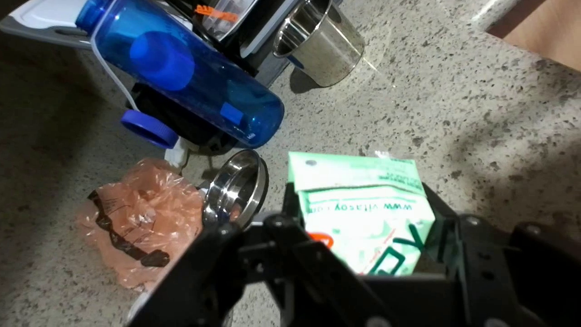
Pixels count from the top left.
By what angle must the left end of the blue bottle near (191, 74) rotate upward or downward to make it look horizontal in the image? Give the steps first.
Ends: left (84, 5); right (277, 129)
Result: turn it downward by 33 degrees

